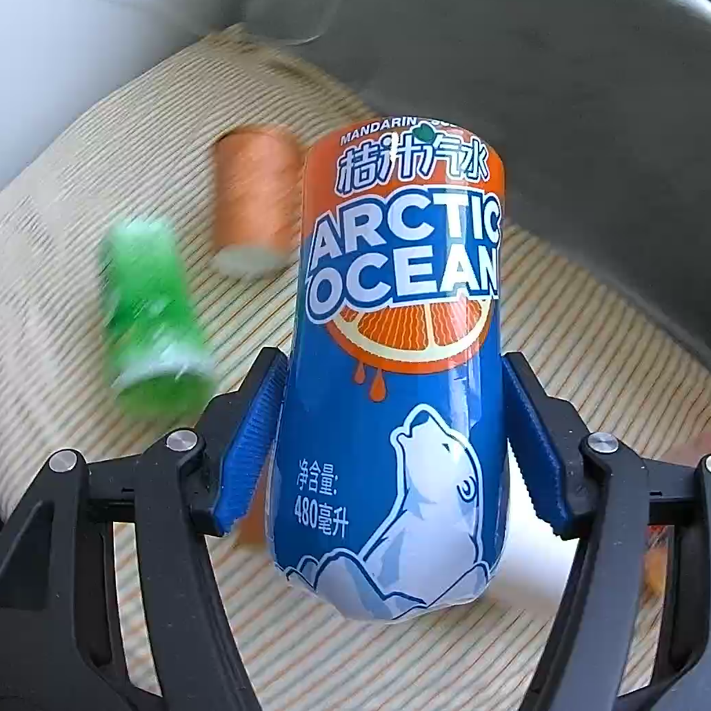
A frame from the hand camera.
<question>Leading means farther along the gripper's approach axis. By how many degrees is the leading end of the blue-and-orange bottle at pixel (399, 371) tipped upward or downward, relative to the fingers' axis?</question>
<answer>53 degrees up</answer>
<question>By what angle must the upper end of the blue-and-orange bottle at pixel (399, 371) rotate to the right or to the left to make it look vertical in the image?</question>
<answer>Turn it 4 degrees left</answer>
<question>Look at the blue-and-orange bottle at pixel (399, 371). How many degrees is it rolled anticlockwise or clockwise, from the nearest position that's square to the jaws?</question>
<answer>5 degrees clockwise</answer>
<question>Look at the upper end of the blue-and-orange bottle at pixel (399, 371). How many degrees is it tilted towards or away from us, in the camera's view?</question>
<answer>9 degrees away</answer>
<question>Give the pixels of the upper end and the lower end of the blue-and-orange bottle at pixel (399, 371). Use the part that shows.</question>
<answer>(414, 117) and (379, 620)</answer>
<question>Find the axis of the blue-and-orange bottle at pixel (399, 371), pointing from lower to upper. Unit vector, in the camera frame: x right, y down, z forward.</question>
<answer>x=0.09, y=-0.99, z=0.13</answer>
